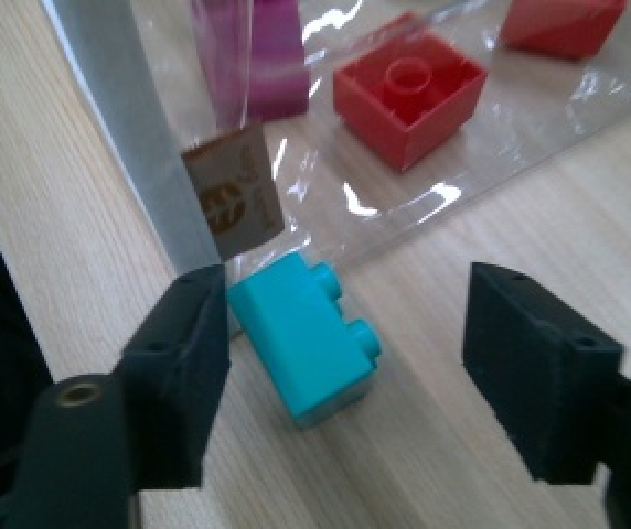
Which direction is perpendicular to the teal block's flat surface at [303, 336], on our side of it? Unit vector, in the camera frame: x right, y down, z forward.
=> [-0.04, -0.40, -0.92]
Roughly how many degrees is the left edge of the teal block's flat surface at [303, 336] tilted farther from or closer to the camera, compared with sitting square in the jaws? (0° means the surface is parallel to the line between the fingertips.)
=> 4 deg farther
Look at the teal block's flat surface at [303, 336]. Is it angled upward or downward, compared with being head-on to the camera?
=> up
